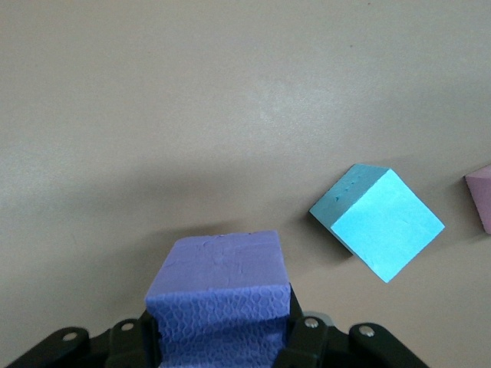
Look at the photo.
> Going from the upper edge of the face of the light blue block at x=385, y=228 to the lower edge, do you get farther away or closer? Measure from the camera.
farther away
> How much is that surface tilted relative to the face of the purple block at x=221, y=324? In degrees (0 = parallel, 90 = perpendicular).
6 deg
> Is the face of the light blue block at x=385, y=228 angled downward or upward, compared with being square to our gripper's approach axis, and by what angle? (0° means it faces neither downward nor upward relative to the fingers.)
0 deg
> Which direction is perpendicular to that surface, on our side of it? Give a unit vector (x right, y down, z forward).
x=0.03, y=0.12, z=-0.99
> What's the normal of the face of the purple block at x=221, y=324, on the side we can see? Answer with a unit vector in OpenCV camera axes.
x=-0.03, y=0.20, z=-0.98
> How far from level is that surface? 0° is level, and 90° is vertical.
7 deg
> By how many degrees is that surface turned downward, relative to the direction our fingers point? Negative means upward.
5
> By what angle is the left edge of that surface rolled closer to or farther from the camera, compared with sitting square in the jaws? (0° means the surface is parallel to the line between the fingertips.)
farther by 2 deg
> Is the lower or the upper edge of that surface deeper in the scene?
lower
